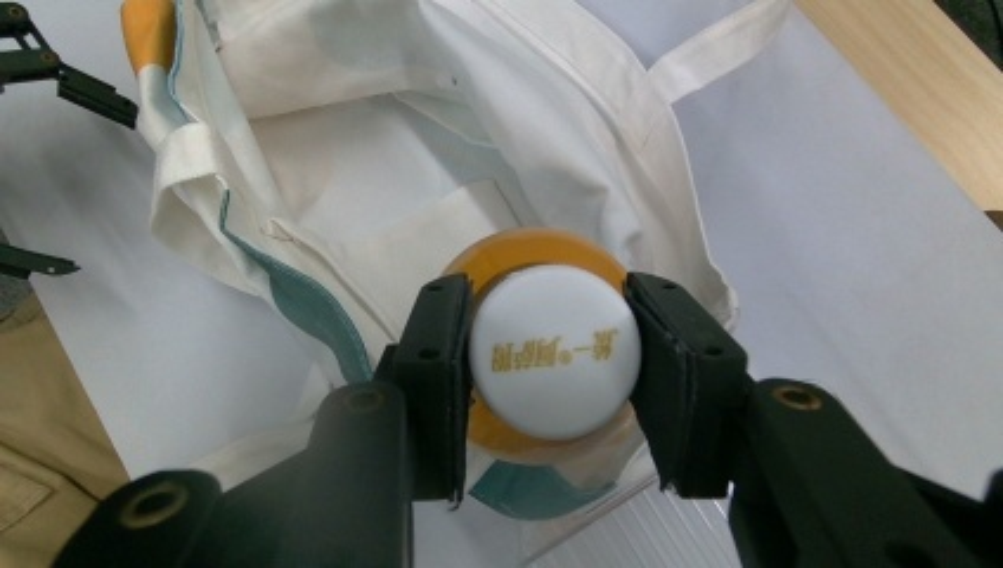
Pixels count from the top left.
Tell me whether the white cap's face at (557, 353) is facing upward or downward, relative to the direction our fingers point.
Upward
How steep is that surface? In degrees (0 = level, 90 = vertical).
8 deg
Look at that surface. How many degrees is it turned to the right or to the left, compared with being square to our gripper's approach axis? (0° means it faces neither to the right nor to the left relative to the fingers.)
4 deg to the right
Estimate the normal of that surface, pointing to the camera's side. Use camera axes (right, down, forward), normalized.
x=0.07, y=-0.07, z=-1.00
